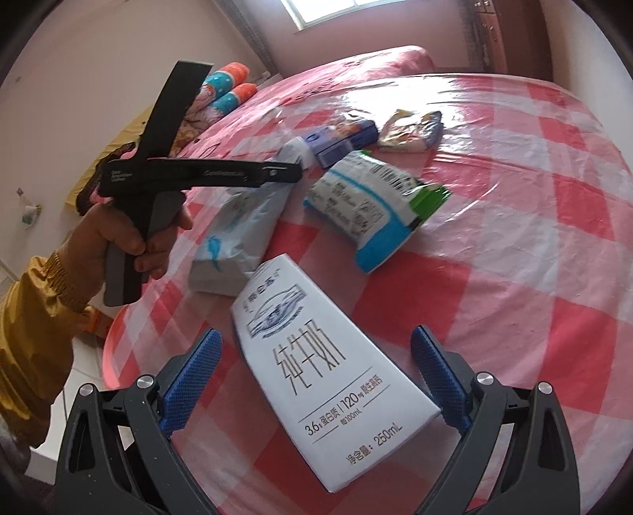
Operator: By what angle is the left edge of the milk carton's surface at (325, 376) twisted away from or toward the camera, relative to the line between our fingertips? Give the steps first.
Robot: Normal (right, down, forward): x=-0.46, y=-0.58, z=-0.67
Line between the fingertips: x=1.00, y=0.00, z=-0.01
Result: away from the camera by 28°
